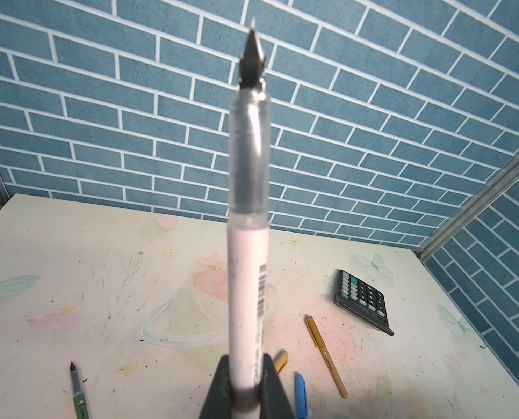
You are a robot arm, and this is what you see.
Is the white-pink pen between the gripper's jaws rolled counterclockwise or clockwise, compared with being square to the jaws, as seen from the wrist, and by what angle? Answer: 1° clockwise
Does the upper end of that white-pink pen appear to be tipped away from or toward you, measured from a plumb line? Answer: away from me
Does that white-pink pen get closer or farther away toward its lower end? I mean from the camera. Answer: farther away
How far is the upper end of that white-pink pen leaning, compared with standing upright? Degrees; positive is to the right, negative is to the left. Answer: -22
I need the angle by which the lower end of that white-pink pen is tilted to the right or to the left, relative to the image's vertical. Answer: 1° to the left
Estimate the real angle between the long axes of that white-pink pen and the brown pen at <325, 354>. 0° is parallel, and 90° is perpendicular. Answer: 59°
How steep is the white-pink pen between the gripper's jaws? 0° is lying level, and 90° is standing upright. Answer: 60°
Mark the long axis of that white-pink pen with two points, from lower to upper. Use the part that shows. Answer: <242, 418> and <251, 20>
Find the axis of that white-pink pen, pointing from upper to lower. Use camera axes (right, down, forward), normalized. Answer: x=-0.03, y=0.98, z=0.20
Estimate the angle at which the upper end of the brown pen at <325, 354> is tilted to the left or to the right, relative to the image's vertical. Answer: 26° to the left
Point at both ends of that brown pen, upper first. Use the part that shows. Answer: <307, 316> and <346, 398>
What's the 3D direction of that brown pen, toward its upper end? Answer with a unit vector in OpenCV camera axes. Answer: x=-0.36, y=-0.67, z=0.65
